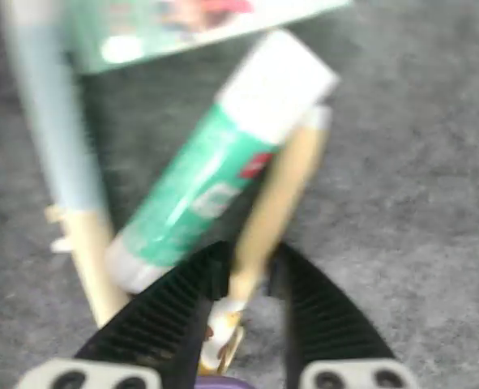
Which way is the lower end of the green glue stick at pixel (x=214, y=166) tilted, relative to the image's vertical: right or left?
Left
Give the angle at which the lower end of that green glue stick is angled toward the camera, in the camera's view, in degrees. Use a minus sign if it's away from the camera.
-26
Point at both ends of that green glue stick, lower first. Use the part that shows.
(x=122, y=287) and (x=305, y=46)
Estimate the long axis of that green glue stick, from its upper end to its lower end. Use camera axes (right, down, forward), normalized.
x=-0.58, y=0.71, z=0.40
